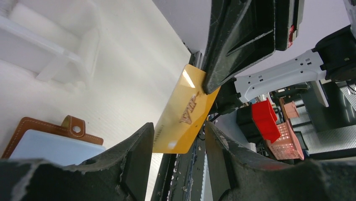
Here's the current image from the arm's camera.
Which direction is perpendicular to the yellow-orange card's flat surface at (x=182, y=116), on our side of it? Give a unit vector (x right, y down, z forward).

x=0.54, y=0.38, z=-0.75

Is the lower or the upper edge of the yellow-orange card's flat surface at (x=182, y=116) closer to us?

upper

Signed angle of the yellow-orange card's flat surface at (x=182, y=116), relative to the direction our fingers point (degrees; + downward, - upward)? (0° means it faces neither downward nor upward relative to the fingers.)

-23

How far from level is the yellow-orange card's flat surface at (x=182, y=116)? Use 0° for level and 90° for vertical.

47°

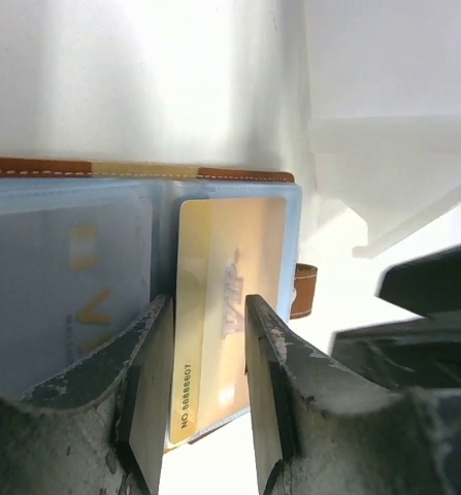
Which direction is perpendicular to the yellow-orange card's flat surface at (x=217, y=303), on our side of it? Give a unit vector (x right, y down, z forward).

x=0.74, y=0.15, z=-0.65

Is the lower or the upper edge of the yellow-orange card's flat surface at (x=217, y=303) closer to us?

upper

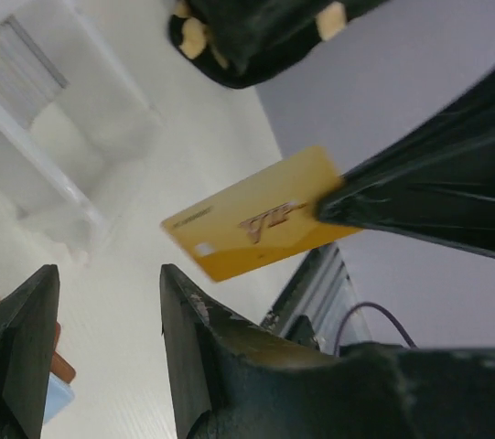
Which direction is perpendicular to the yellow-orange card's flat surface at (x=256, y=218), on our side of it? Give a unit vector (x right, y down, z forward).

x=-0.02, y=0.61, z=-0.79

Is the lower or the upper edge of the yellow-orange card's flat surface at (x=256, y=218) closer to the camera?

upper

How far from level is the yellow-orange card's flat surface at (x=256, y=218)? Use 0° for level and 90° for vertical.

74°

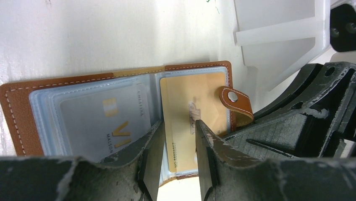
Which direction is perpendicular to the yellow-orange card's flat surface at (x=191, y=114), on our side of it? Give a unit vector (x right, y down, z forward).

x=0.22, y=0.15, z=-0.97

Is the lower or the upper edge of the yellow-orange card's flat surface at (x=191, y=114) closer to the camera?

upper

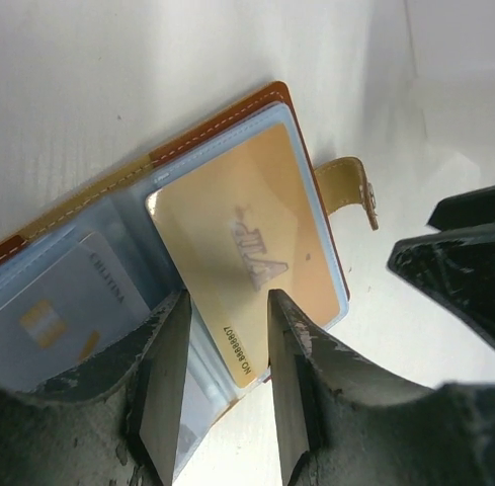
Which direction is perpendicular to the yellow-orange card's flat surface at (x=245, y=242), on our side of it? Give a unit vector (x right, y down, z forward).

x=0.56, y=0.20, z=-0.80

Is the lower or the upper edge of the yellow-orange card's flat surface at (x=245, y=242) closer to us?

upper

